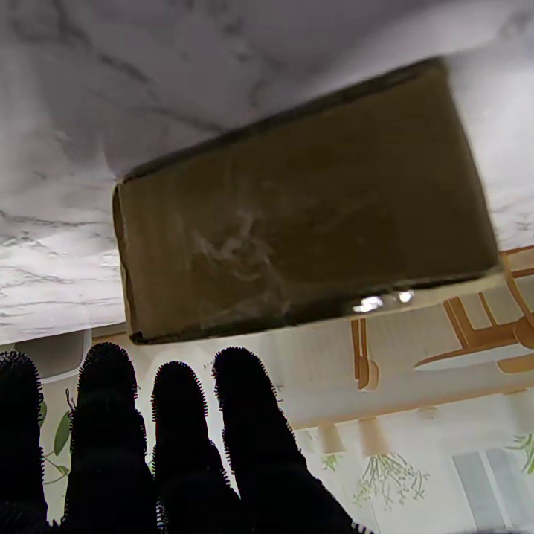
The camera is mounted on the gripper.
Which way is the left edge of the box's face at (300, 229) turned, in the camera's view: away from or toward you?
Away.

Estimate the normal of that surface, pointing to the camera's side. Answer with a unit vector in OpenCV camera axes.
[-0.25, 0.01, -0.97]

